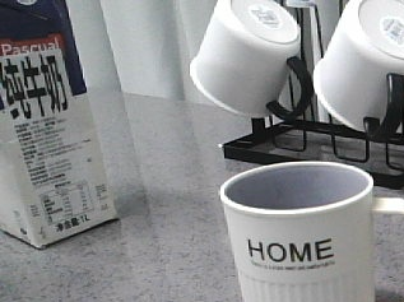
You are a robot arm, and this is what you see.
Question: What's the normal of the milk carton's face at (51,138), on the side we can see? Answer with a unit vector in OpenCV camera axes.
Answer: (0.65, 0.18, -0.74)

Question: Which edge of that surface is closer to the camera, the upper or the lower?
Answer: upper

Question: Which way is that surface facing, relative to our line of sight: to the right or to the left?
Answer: right

